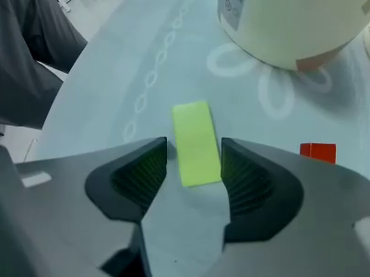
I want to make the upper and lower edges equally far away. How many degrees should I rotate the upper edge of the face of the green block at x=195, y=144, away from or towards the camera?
Turn it away from the camera by 5 degrees.
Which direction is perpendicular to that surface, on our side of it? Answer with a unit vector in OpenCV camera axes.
[-0.13, 0.04, -0.99]
